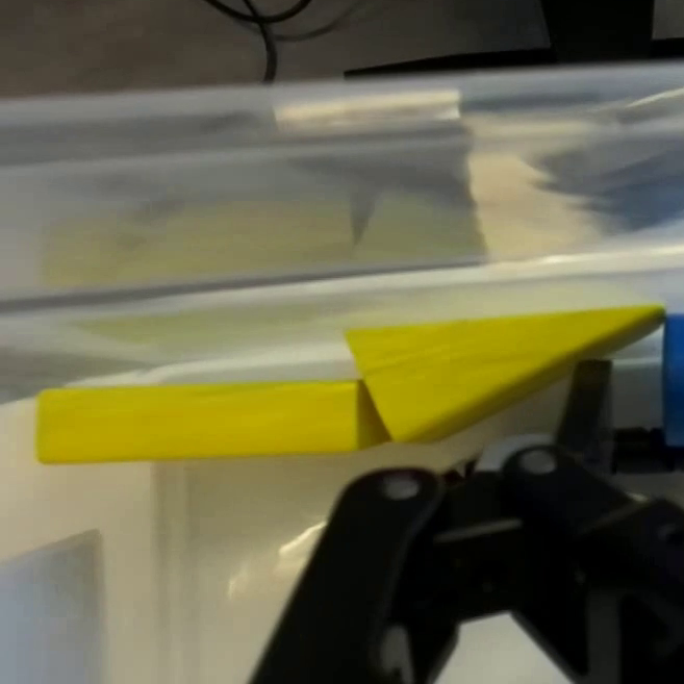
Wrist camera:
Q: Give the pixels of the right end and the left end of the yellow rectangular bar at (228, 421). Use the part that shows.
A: (386, 418) and (35, 425)
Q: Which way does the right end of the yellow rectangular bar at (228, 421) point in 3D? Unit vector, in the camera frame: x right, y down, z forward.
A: x=0.94, y=0.00, z=-0.33
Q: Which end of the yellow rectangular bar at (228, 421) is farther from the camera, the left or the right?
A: The left end
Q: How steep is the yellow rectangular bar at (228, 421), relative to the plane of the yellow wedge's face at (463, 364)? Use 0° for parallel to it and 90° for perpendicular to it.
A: 6°
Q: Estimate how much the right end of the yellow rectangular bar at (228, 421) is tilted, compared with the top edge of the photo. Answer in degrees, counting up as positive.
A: 1
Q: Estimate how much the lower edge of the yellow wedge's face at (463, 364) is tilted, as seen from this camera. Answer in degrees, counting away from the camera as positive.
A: 6
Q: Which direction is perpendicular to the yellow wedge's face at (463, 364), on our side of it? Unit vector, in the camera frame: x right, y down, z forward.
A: x=-0.23, y=0.07, z=-0.97
